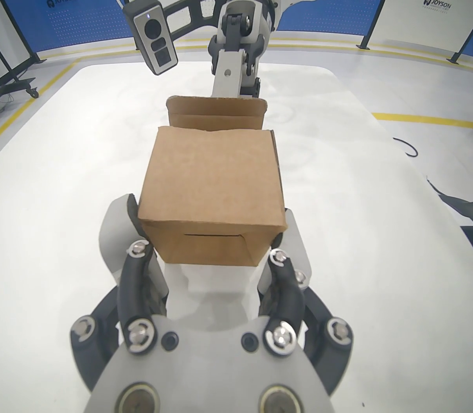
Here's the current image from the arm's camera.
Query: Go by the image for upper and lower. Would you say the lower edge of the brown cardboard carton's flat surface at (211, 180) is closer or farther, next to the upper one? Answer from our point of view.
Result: Closer
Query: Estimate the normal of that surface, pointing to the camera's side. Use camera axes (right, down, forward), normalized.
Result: [0.11, -0.53, -0.84]
